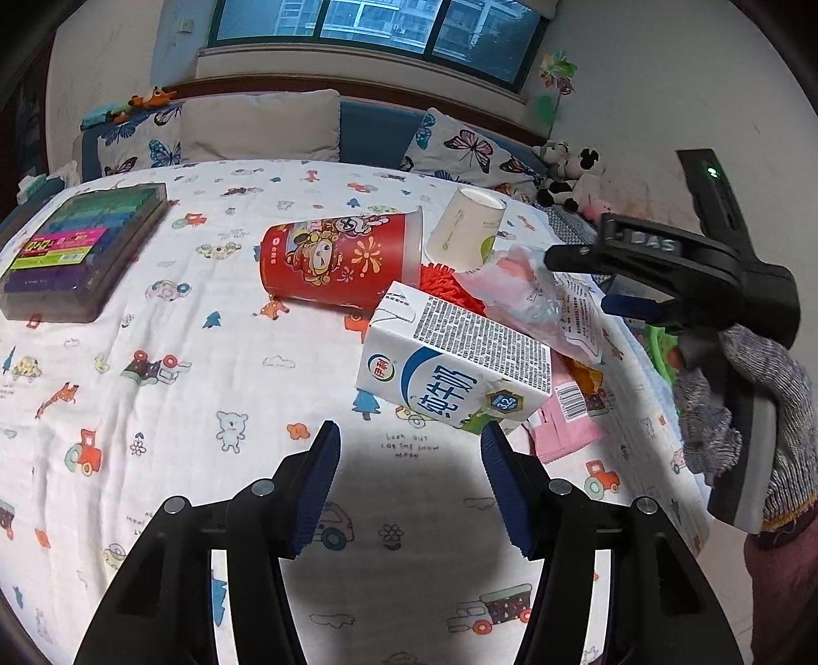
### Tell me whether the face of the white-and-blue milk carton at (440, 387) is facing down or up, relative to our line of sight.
down

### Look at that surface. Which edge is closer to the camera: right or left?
right

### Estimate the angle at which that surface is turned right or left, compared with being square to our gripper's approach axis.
21° left

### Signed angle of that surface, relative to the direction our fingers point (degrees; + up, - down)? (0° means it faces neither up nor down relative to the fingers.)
-29

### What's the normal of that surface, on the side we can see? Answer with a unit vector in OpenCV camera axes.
[-0.31, 0.63, -0.71]

